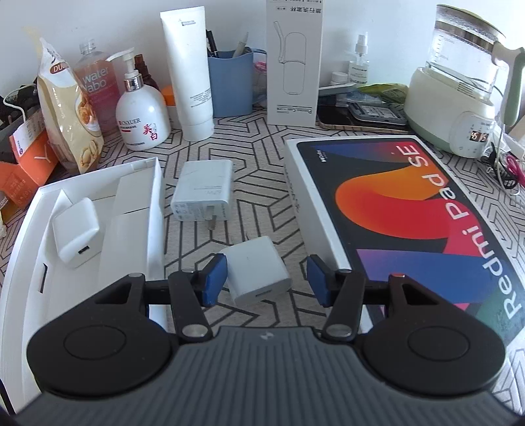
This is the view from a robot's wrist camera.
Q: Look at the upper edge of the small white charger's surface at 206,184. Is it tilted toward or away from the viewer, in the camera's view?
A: away
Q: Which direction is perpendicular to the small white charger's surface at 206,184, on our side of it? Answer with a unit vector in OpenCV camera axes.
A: x=-0.01, y=-0.65, z=-0.76
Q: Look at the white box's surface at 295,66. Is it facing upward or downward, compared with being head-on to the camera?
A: down
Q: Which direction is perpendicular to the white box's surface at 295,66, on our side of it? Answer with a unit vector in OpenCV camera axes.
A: x=-0.14, y=0.74, z=-0.66
